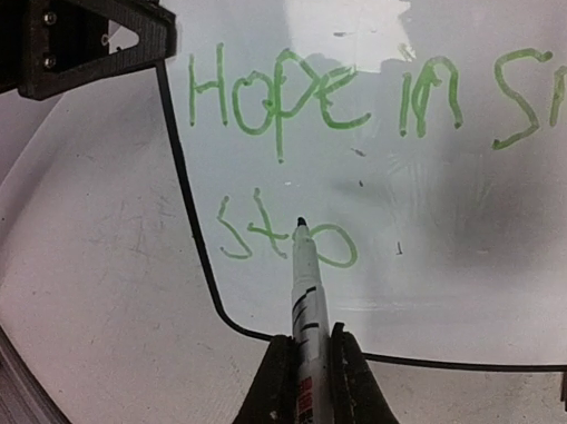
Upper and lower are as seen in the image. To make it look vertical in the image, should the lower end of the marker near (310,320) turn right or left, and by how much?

Turn it left by 3 deg

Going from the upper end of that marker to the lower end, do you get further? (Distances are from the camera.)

No

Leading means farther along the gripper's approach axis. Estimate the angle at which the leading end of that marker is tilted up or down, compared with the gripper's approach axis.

Down by 4 deg

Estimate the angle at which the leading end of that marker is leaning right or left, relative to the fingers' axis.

Left by 2 deg

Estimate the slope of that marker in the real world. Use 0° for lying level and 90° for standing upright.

31 deg

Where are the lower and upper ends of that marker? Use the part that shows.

(316,423) and (304,217)

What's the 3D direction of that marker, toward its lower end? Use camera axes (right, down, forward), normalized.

[-0.02, 0.50, -0.86]

